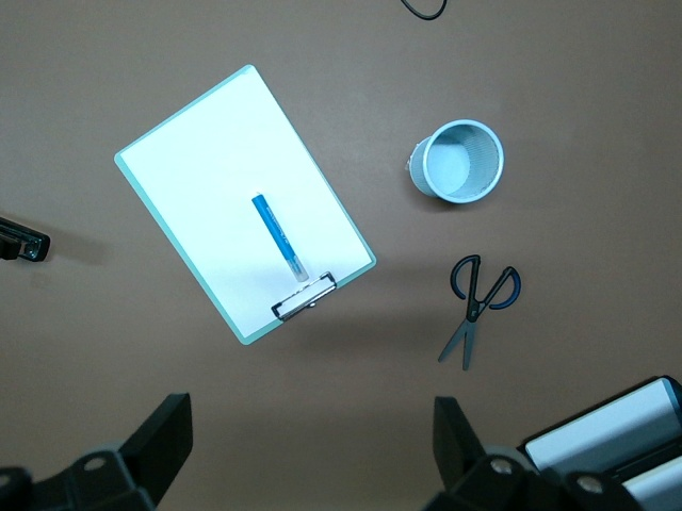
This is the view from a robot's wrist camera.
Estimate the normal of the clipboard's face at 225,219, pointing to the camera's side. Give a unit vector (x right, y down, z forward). [0.00, 0.12, -0.99]
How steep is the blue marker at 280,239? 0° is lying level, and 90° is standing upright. 4°
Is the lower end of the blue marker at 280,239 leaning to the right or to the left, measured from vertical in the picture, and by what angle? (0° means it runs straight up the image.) right by 30°
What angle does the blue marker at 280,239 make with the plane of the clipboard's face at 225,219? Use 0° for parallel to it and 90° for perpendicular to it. 4°
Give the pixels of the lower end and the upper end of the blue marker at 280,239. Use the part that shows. 304,281 and 256,196
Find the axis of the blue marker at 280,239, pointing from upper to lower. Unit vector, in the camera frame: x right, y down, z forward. [0.47, 0.87, 0.17]
